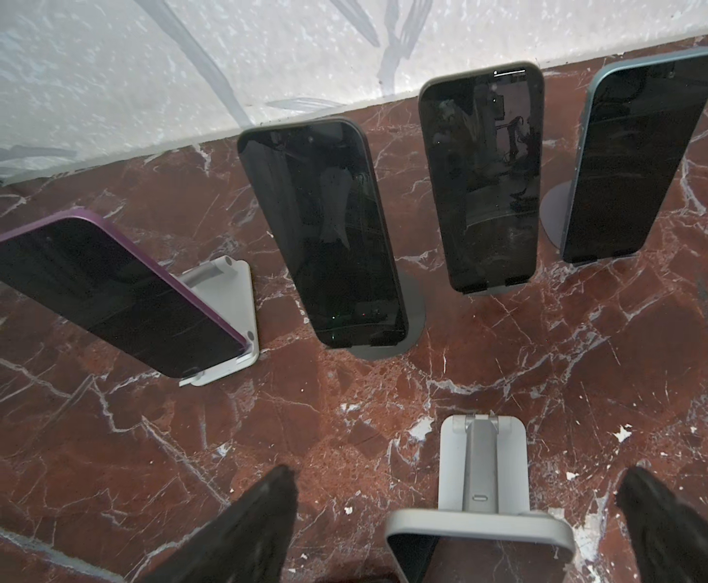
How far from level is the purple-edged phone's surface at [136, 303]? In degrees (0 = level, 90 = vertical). 72 degrees.
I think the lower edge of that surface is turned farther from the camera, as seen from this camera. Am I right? Yes.
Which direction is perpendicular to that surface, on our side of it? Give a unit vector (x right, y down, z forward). x=0.09, y=0.68, z=-0.72
